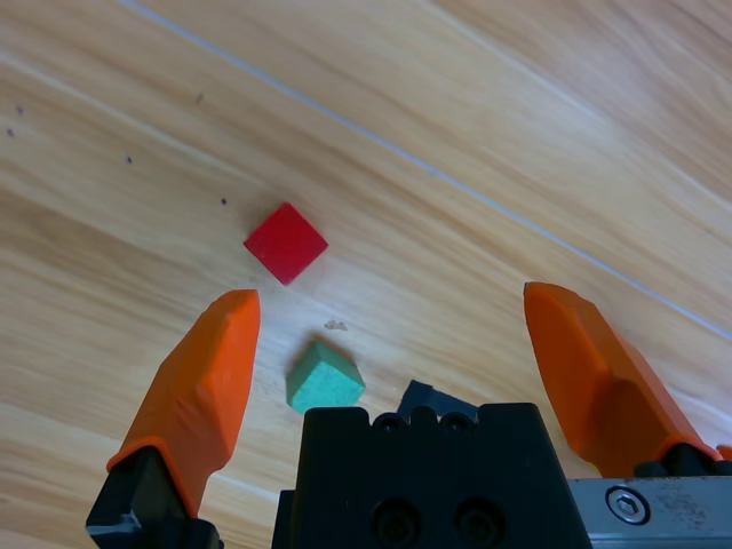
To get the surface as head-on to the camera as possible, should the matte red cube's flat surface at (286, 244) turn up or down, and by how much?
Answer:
turn it up by 2°
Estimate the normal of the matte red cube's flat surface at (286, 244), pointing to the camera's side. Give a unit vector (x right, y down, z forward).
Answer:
(0.15, 0.10, -0.98)
